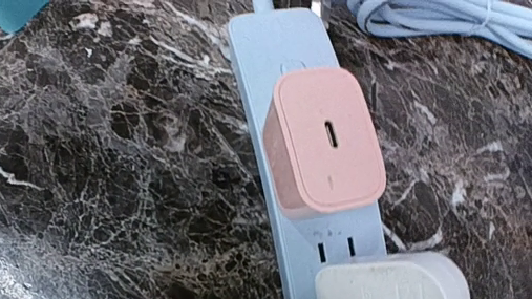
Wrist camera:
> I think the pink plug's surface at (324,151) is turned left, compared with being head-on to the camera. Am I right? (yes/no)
no
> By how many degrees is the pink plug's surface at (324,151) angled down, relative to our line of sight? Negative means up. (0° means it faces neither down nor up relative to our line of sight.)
-15
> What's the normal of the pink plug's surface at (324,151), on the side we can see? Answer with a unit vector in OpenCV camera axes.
x=0.10, y=-0.26, z=-0.96
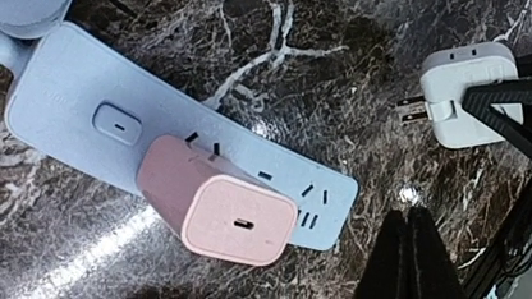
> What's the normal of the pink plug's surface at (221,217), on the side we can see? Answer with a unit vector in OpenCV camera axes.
x=0.55, y=0.30, z=-0.78
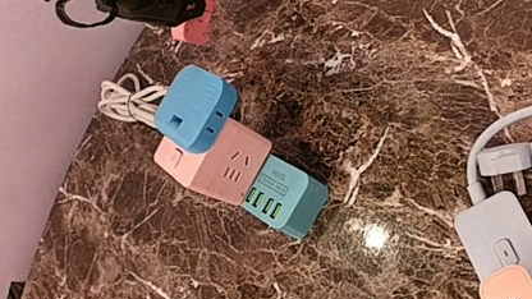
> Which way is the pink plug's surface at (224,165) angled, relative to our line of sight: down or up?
down
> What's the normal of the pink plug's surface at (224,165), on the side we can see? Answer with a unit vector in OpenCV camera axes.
x=0.65, y=0.35, z=-0.67
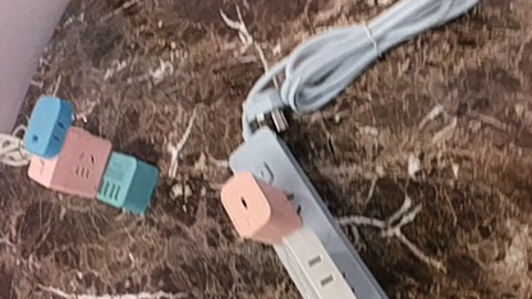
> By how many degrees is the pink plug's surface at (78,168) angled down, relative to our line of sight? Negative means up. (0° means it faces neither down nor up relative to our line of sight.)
14
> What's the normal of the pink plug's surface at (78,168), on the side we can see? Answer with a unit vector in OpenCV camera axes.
x=0.78, y=0.22, z=-0.58
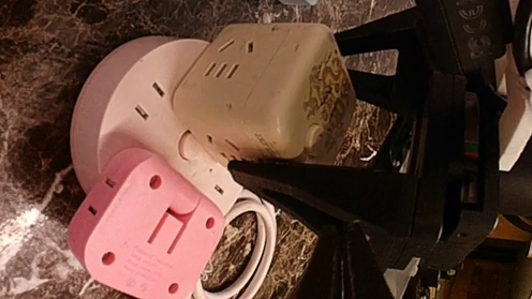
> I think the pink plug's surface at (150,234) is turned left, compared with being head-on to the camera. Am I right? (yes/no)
no
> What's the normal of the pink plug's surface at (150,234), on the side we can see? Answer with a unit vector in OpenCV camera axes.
x=0.79, y=0.19, z=-0.59
